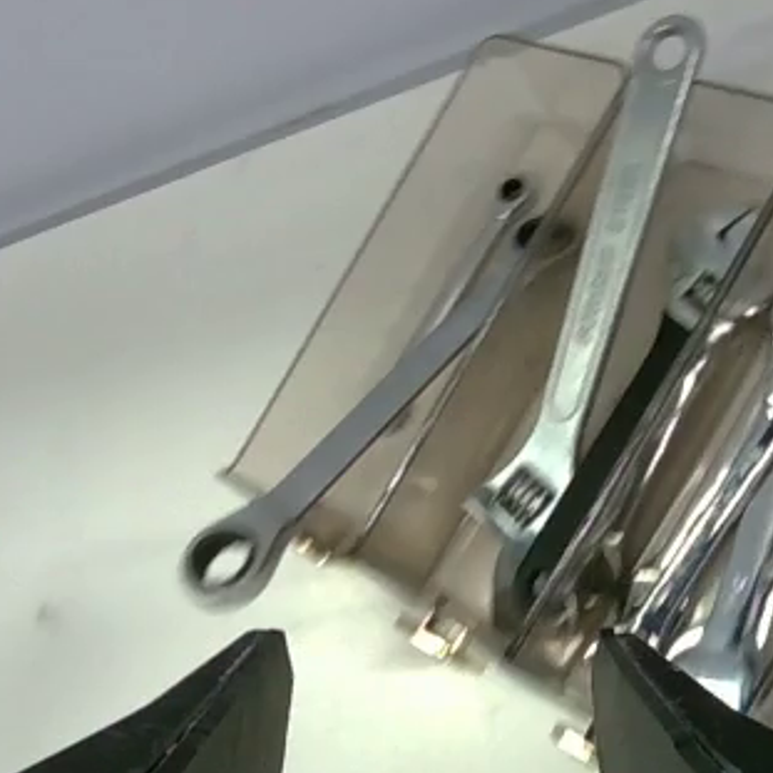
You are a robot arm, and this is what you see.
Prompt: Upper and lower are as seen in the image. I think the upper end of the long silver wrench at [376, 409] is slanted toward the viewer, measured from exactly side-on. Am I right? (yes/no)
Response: No.

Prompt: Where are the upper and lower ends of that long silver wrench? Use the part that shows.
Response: [559, 218] and [198, 598]

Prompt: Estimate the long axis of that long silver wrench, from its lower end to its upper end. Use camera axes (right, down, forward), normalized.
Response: [0.65, -0.67, 0.36]

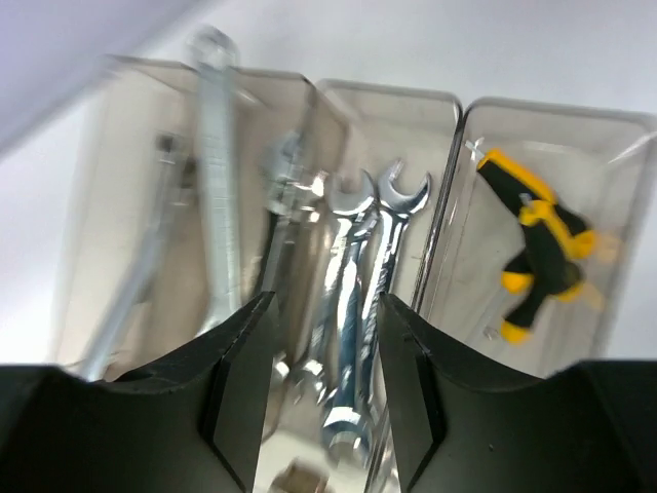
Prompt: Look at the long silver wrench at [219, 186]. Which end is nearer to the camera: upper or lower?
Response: The upper end.

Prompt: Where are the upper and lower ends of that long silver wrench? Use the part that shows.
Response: [213, 27] and [226, 331]

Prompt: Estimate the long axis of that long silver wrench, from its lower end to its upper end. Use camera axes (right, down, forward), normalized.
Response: [0.03, -0.95, -0.30]

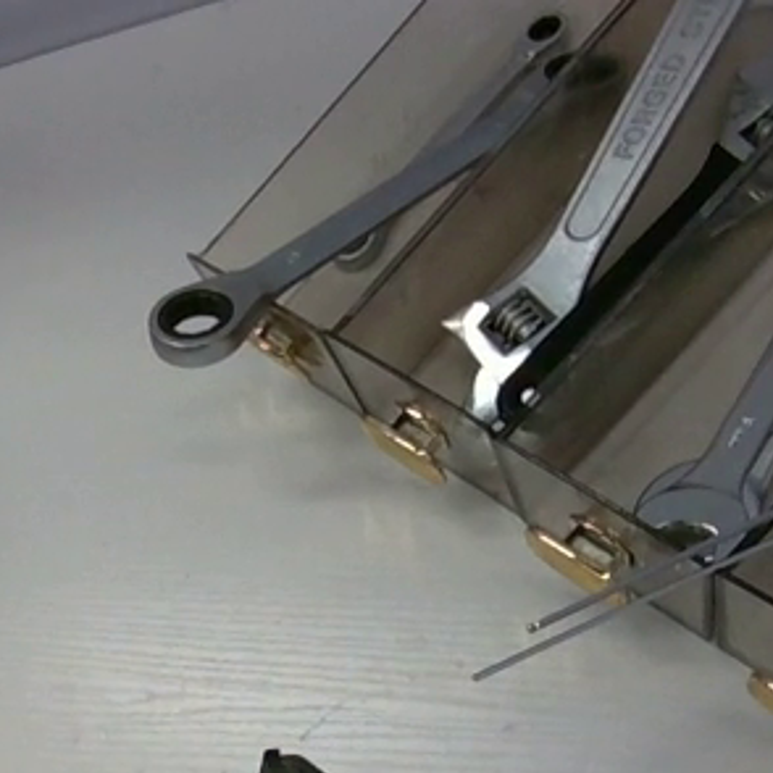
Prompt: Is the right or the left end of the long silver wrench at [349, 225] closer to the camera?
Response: The left end.

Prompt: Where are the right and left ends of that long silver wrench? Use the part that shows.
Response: [574, 76] and [157, 353]

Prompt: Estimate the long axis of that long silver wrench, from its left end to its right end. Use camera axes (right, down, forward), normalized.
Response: [0.69, -0.49, 0.53]

